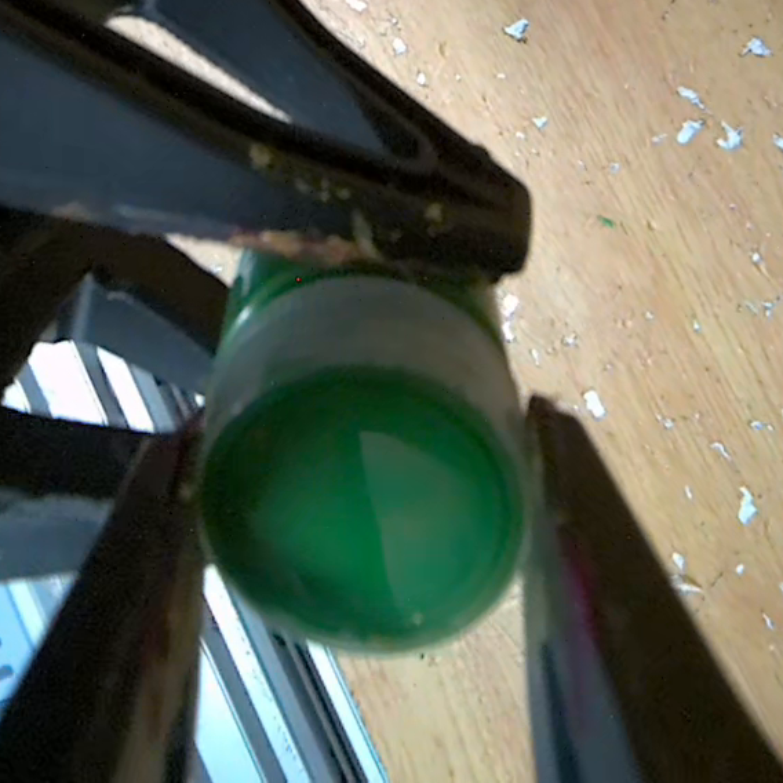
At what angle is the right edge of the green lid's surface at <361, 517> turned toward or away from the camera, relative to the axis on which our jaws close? Toward by 3°.
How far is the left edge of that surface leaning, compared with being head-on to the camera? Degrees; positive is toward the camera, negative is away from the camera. -2
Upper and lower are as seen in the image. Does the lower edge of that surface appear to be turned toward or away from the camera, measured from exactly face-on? Away.
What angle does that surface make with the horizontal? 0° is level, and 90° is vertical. 15°.
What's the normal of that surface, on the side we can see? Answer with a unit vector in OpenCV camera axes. [0.00, 0.52, -0.85]
